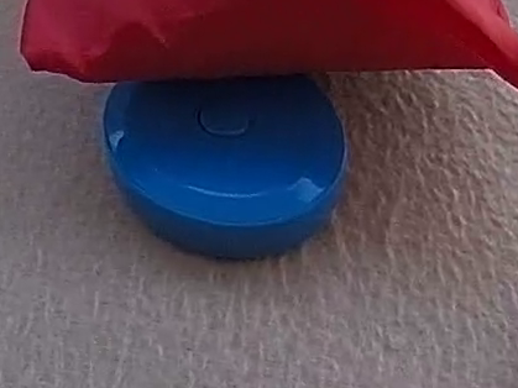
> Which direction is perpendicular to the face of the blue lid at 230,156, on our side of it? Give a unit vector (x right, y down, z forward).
[0.05, -0.54, -0.84]
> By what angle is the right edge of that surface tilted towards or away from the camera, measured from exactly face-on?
Away by 1°.
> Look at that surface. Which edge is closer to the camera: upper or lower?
Lower.
